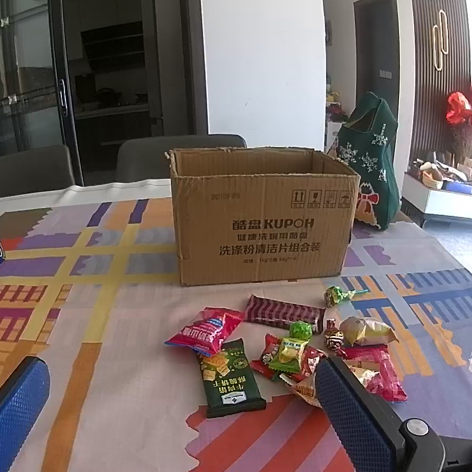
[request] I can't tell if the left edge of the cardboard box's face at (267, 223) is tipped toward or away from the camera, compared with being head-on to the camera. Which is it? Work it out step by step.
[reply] Normal (right, down, forward): x=0.16, y=0.48, z=-0.86
Result: toward
